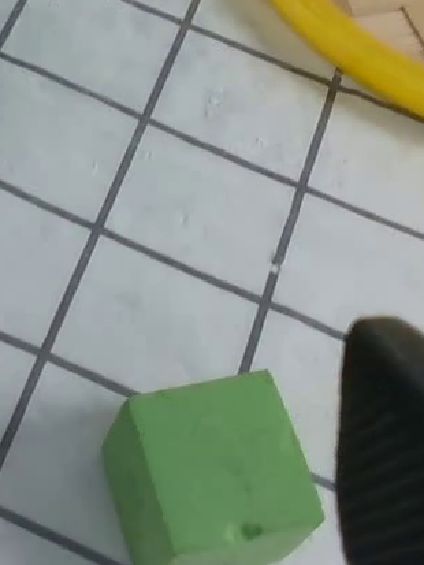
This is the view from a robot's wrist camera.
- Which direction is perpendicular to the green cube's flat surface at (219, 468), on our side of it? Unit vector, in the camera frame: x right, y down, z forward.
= x=0.25, y=-0.44, z=-0.86
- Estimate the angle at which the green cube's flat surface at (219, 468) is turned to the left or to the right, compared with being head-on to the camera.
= to the right by 16°
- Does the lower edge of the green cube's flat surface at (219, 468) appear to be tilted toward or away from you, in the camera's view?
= toward me
